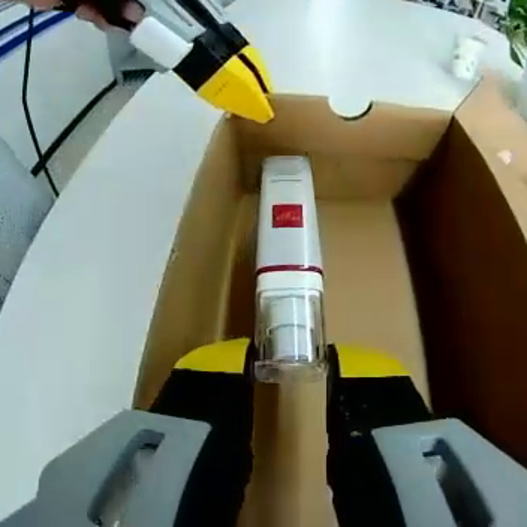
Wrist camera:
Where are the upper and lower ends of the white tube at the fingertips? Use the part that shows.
(285, 157) and (293, 380)
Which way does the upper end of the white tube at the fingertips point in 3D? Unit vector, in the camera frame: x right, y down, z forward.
x=0.02, y=-0.85, z=0.52
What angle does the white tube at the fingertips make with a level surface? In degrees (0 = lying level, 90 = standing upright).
2 deg
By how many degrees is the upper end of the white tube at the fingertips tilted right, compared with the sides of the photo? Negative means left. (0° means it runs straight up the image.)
-2
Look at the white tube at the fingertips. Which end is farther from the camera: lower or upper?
Upper
